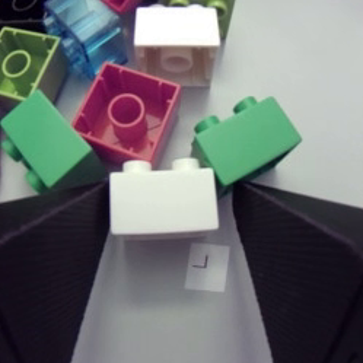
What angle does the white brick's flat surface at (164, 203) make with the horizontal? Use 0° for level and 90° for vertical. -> 4°
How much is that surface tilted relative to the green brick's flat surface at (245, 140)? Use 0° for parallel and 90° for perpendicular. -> 2°
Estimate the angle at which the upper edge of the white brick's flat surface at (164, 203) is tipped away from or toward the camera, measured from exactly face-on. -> 6° away from the camera
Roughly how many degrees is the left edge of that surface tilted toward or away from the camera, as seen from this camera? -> 3° away from the camera
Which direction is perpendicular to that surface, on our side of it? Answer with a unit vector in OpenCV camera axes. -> x=0.01, y=-0.16, z=-0.99
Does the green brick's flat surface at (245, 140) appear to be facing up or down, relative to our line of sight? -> up
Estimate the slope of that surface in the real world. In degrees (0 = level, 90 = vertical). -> 2°
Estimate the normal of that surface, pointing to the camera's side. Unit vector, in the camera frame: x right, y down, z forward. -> x=0.03, y=-0.19, z=-0.98
